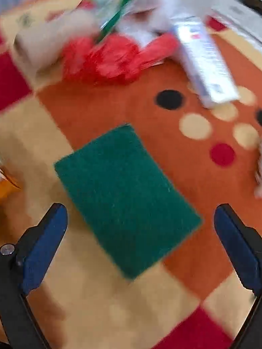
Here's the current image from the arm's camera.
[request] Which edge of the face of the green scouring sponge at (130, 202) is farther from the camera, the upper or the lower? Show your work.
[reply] Normal (right, down, forward): (0.08, -0.30, -0.95)
Result: upper
